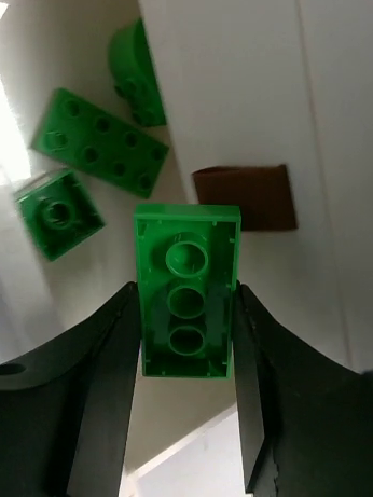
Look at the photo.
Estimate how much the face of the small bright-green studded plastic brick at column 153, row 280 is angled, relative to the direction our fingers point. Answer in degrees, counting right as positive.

1

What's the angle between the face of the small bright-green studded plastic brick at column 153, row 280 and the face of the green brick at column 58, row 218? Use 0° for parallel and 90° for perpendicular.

39 deg

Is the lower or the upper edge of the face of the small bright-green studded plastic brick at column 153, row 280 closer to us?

upper

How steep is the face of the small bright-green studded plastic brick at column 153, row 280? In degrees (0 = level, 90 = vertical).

33 deg

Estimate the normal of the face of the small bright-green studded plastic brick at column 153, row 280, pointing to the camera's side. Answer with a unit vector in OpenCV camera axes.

[-0.03, 0.39, -0.92]

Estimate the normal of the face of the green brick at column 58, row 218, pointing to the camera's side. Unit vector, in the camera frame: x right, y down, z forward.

[0.54, 0.05, -0.84]

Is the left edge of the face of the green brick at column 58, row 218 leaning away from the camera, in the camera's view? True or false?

false

